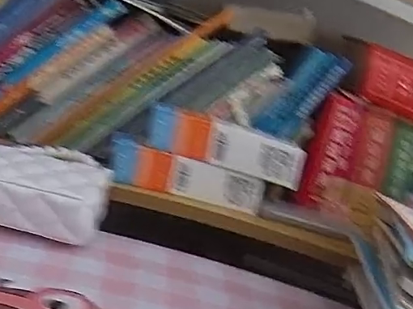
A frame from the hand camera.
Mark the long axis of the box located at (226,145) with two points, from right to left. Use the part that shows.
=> (302,172) and (148,122)
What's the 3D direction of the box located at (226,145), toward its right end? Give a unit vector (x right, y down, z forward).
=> x=0.96, y=0.26, z=0.12
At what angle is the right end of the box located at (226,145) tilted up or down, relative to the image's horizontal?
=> 18 deg down
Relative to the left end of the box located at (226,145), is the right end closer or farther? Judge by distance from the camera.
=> Farther
